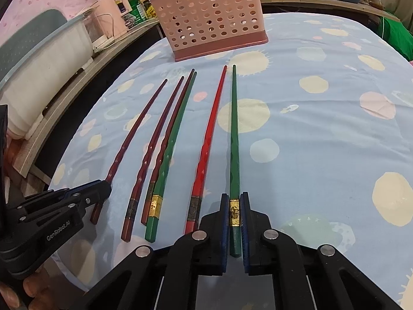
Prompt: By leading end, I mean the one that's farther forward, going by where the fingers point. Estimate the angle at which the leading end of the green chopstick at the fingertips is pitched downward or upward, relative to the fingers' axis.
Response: up by 37°

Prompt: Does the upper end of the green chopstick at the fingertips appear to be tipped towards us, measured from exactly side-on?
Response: no

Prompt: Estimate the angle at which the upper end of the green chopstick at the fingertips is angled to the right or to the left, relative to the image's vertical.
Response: left by 1°

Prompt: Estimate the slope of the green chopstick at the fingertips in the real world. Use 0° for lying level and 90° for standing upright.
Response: 3°

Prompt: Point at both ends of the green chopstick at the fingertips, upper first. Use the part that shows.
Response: x=233, y=65 and x=235, y=257

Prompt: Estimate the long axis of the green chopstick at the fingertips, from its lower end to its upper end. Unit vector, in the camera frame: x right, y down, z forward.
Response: x=0.08, y=-0.79, z=0.61

